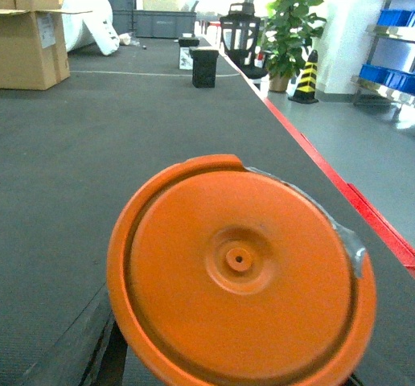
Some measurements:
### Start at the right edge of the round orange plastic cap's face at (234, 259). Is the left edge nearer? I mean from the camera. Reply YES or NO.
YES

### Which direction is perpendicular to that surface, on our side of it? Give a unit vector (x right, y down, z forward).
(0.09, -0.07, -0.99)

